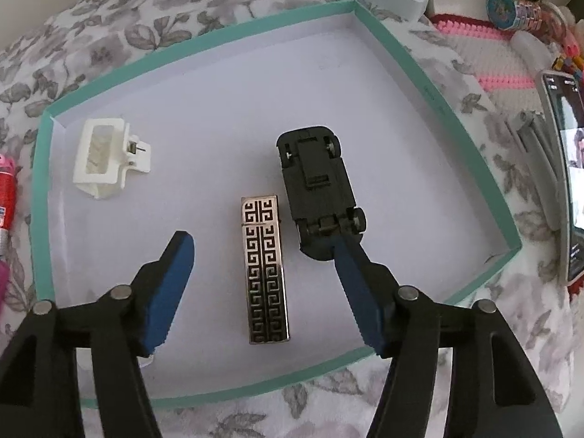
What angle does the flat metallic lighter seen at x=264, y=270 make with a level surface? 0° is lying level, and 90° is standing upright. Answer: 2 degrees
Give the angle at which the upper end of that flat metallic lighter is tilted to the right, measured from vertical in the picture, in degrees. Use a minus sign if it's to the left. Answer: -4
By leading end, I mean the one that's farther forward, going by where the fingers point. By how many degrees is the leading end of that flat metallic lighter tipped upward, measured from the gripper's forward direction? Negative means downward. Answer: 50
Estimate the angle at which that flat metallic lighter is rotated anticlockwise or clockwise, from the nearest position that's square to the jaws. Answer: 5 degrees anticlockwise
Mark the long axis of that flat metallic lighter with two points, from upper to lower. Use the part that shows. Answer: x=258, y=195 and x=269, y=343
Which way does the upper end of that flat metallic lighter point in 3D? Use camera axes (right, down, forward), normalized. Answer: (-0.10, -0.97, 0.22)
